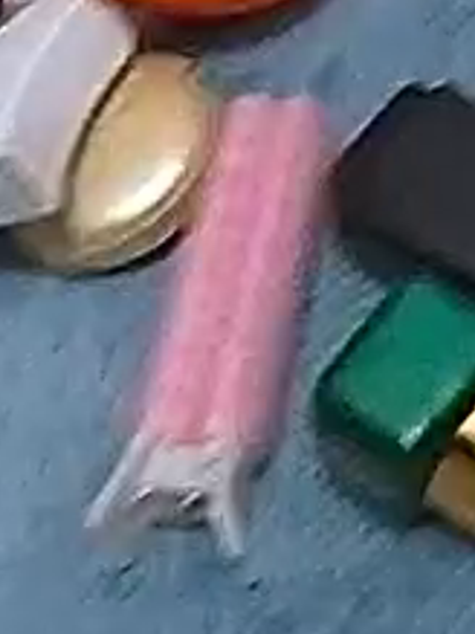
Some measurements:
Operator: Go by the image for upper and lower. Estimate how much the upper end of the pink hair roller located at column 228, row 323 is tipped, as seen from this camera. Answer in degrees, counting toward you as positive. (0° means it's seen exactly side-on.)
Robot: -27
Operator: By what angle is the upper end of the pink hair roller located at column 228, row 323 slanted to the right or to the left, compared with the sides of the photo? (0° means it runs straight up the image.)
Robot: to the right by 15°
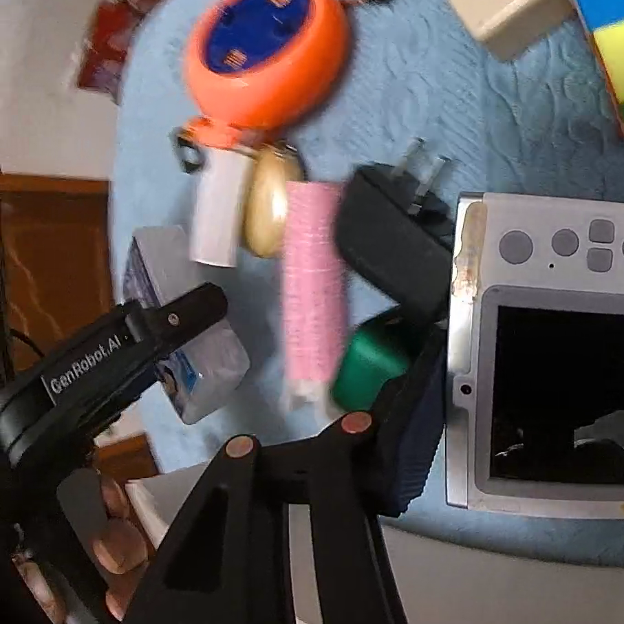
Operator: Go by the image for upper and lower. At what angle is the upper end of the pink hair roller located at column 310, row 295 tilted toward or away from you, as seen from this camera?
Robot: toward me by 3°
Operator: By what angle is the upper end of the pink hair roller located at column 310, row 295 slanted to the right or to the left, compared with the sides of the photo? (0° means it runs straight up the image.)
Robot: to the left by 2°
